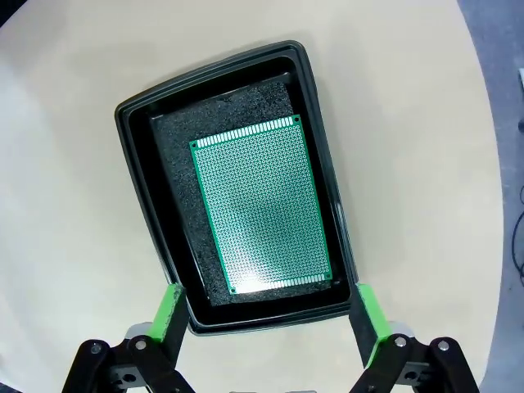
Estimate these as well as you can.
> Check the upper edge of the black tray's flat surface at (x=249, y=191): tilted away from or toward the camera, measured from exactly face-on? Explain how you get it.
Normal (right, down, forward): (-0.16, 0.21, -0.96)
Result: Toward the camera.
